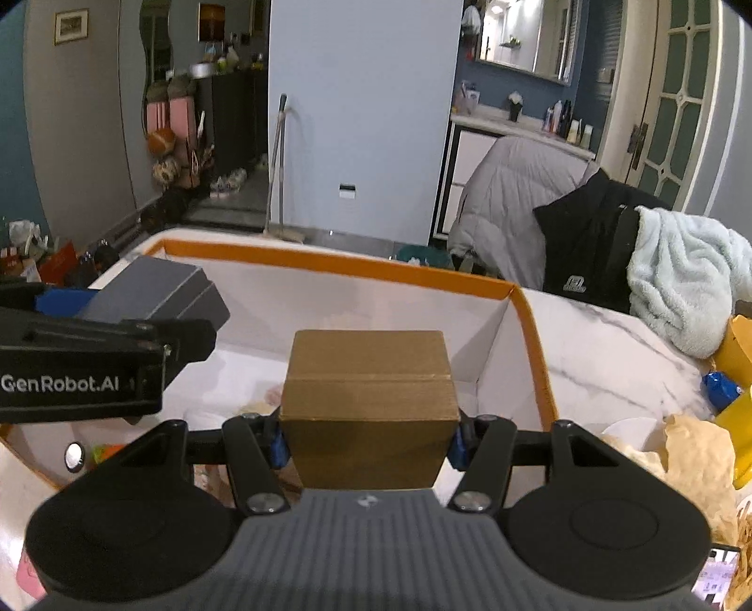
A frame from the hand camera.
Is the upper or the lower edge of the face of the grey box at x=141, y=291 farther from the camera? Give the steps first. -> Normal (right, down, forward): x=-0.15, y=-0.72, z=-0.67
Result: Upper.
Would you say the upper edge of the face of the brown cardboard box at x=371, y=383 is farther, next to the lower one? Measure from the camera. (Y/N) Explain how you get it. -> Normal (right, down, forward): x=0.03, y=-0.75, z=-0.66
Result: Y
